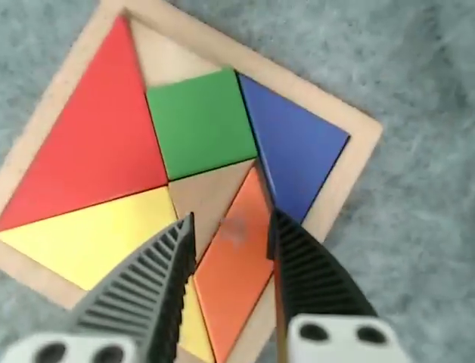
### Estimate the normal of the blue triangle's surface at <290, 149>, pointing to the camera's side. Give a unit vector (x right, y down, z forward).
(0.00, -0.07, -1.00)

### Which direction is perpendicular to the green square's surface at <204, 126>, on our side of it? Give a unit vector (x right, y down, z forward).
(0.00, -0.06, -1.00)

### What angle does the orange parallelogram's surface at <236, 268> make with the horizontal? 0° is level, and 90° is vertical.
1°

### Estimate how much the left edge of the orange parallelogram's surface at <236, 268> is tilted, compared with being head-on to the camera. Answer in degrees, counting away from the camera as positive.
1

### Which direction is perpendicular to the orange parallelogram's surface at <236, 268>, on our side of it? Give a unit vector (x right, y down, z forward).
(-0.02, -0.07, -1.00)

